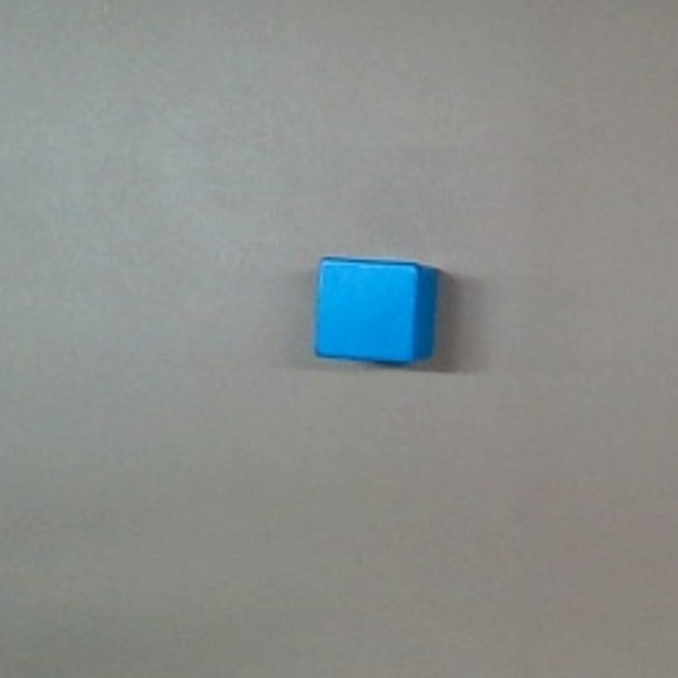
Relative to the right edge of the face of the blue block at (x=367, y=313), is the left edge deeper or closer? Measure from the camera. Deeper
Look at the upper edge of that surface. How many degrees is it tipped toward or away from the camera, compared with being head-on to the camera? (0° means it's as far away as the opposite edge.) 1° away
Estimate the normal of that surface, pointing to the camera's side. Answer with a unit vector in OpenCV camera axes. (-0.28, 0.00, -0.96)
